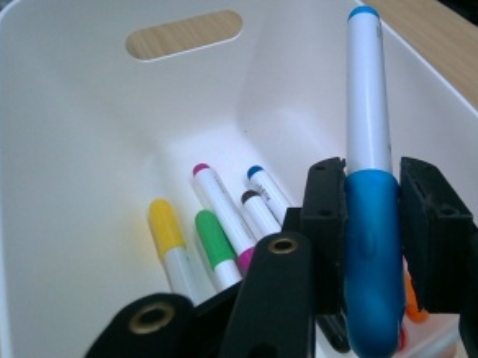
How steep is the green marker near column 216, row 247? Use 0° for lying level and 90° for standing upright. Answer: 2°.
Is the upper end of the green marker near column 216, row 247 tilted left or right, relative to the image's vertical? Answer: Left.
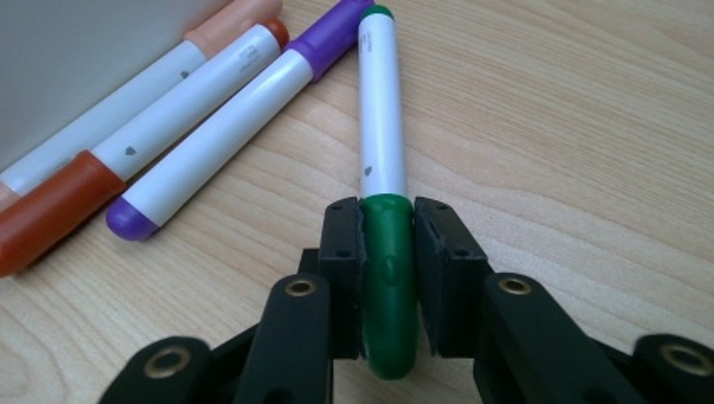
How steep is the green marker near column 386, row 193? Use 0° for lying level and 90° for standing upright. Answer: 0°.
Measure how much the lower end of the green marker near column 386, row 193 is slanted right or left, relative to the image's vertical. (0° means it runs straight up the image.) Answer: Right by 2°.
